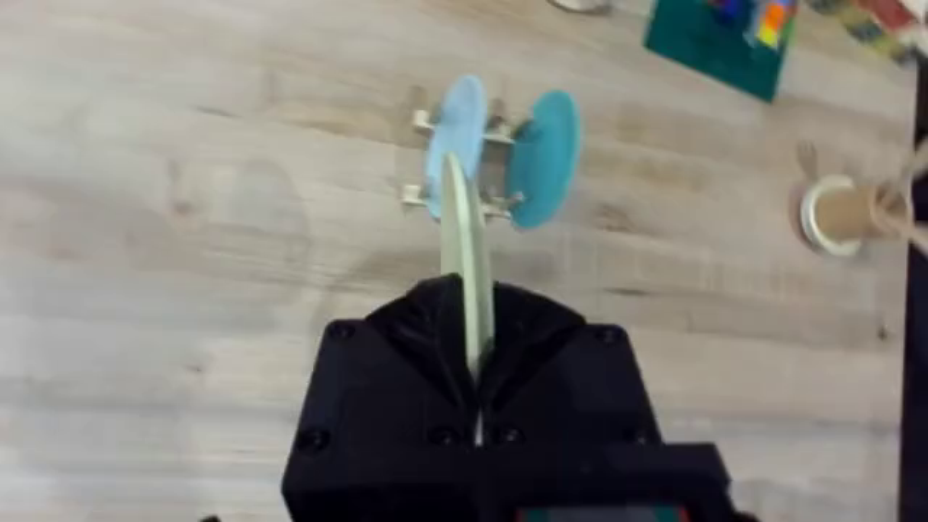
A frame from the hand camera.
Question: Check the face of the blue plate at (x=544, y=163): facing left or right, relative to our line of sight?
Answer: Left.

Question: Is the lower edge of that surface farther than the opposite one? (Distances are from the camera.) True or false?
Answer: False.

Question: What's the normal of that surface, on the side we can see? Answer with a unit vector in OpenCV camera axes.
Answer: [-0.92, -0.17, -0.36]

